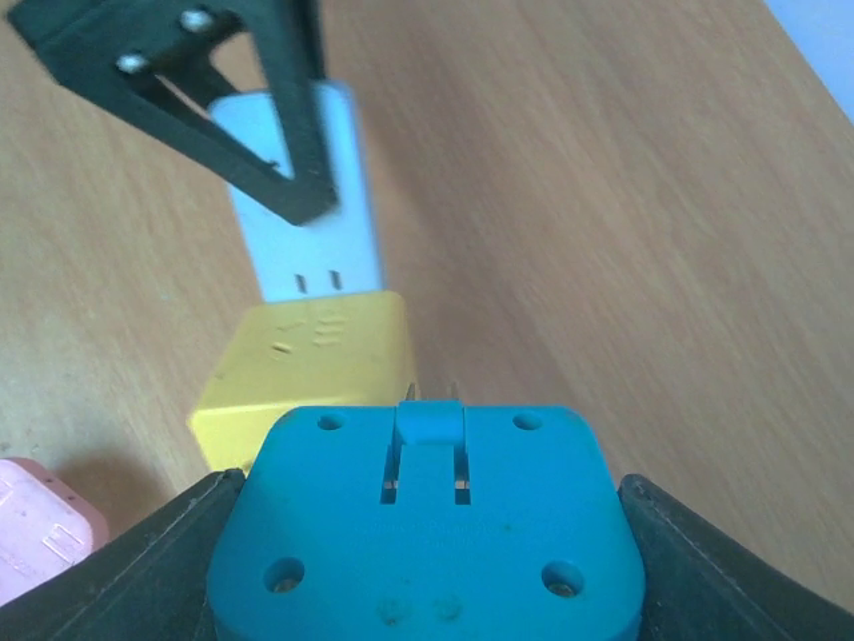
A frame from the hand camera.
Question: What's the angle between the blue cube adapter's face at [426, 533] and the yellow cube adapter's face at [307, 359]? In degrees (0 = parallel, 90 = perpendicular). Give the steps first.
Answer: Normal (right, down, forward): x=-0.01, y=-0.89, z=-0.46
Other normal: x=-0.13, y=-0.82, z=-0.55
Result: 10 deg.

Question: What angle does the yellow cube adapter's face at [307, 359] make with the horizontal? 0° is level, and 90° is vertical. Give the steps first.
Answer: Normal (right, down, forward): x=-0.13, y=-0.82, z=-0.55
Up: x=0.16, y=-0.22, z=-0.96
Result: 46 deg.

